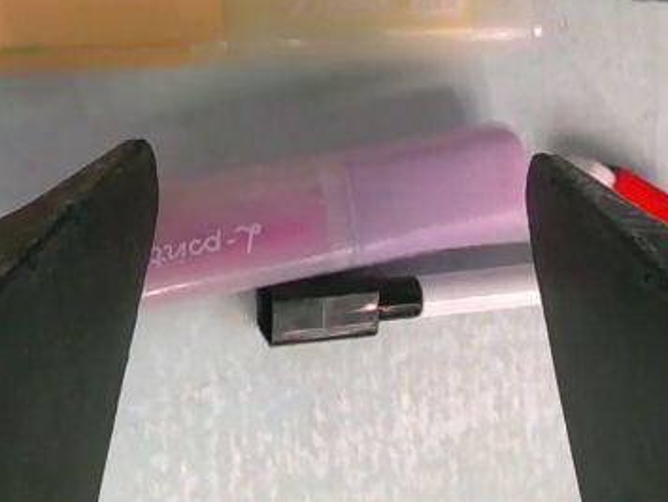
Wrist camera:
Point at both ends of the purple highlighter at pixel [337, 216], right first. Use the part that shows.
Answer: [531, 174] and [138, 258]
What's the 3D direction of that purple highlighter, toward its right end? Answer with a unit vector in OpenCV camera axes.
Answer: (0.96, -0.21, 0.16)
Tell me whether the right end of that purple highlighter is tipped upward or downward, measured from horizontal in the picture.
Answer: up
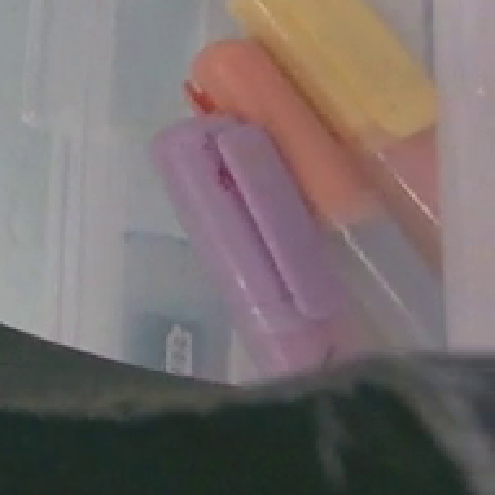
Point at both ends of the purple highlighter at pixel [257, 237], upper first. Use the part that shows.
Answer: [202, 116] and [317, 369]
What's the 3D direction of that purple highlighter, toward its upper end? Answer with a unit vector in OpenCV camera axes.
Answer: (-0.30, -0.95, -0.08)
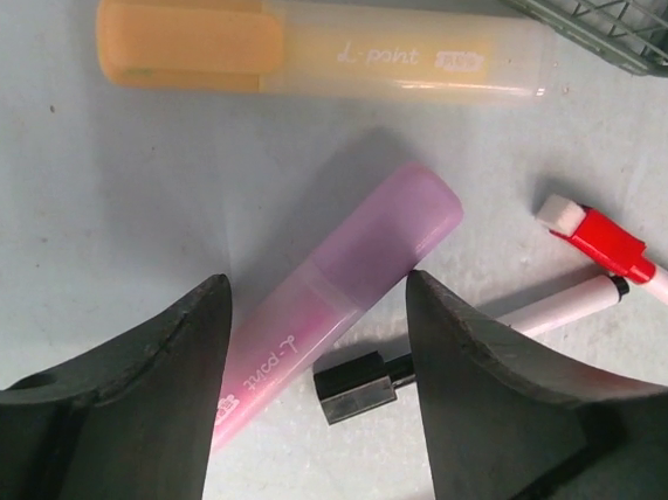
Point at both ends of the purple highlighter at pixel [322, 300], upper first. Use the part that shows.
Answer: [439, 177] and [196, 431]
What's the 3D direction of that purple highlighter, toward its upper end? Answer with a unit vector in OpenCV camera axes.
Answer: (0.69, -0.72, -0.09)
